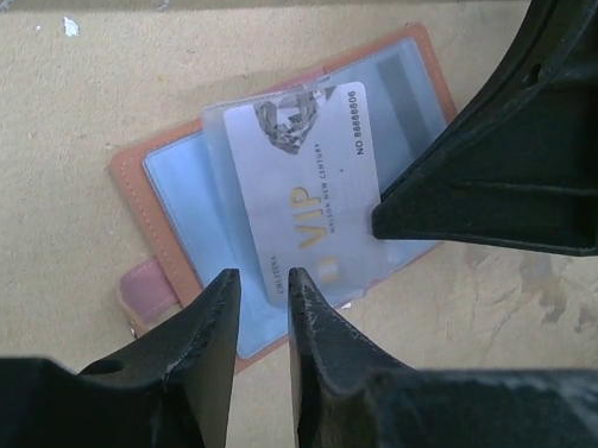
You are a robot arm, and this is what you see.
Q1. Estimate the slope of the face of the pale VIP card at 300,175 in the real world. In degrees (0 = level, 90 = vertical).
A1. 18 deg

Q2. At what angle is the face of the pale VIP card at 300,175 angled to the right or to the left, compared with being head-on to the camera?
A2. 9 deg right

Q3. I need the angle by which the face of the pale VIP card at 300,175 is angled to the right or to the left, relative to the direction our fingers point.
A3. 8 deg right

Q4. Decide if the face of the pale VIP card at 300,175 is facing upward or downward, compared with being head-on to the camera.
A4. down

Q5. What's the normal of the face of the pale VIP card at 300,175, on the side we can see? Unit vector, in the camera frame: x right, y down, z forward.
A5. (0.15, 0.28, -0.95)

